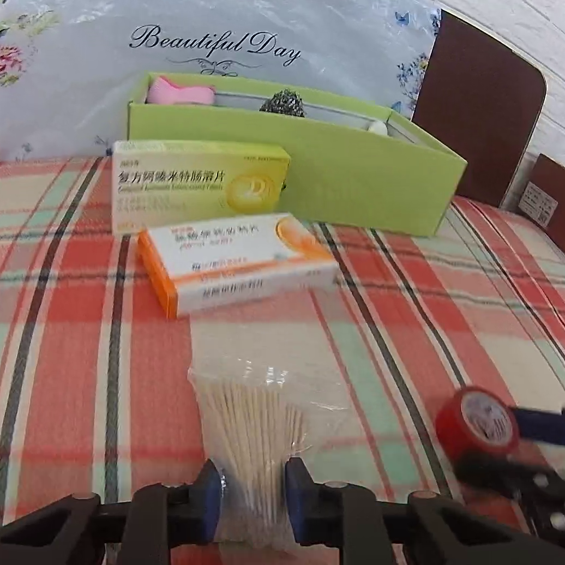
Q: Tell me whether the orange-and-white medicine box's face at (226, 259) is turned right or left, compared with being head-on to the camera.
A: Right.
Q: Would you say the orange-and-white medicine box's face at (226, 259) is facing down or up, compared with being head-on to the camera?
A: Up.
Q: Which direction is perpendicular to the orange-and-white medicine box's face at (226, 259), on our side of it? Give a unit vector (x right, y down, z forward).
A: [0.24, -0.74, -0.63]
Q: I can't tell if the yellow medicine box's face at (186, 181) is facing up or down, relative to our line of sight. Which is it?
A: Down.
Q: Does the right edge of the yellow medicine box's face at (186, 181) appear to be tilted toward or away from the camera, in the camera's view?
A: Away from the camera.
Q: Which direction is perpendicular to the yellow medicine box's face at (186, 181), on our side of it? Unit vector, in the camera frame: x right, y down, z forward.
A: [0.34, 0.62, -0.71]
